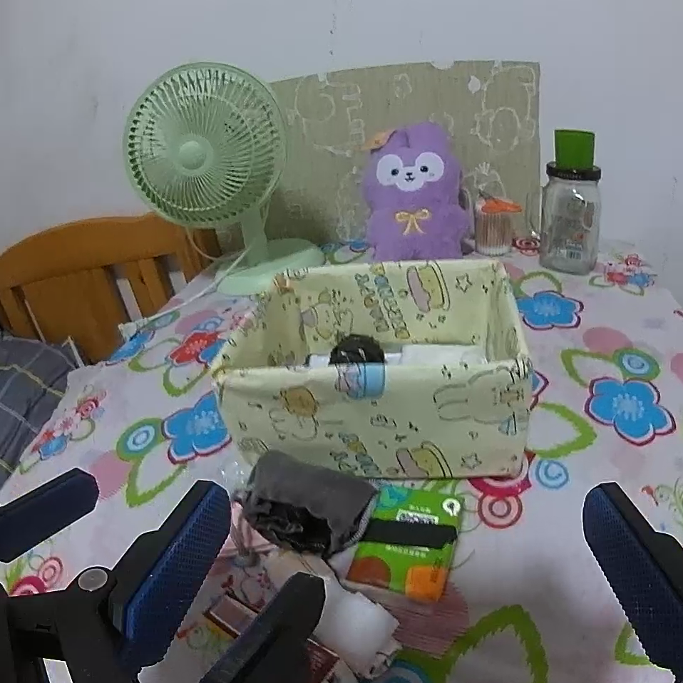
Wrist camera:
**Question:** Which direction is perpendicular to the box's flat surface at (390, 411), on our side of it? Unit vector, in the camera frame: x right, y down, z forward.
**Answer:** x=-0.17, y=0.54, z=-0.82

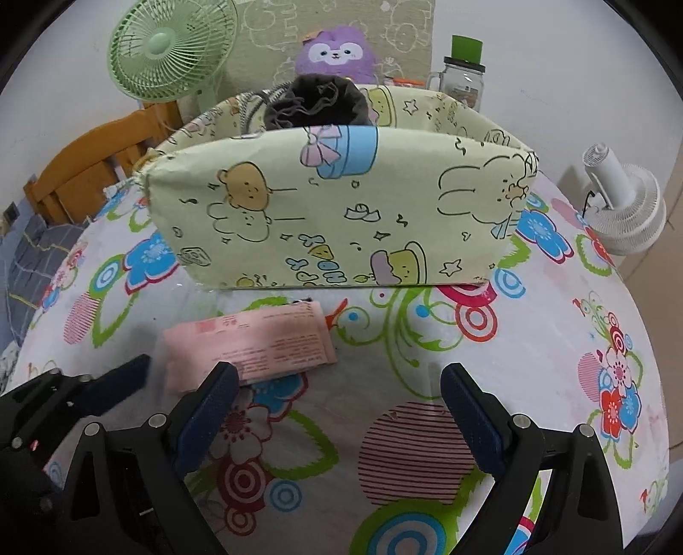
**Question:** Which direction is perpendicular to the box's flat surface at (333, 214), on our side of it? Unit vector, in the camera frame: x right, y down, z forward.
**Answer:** x=0.05, y=0.77, z=-0.64

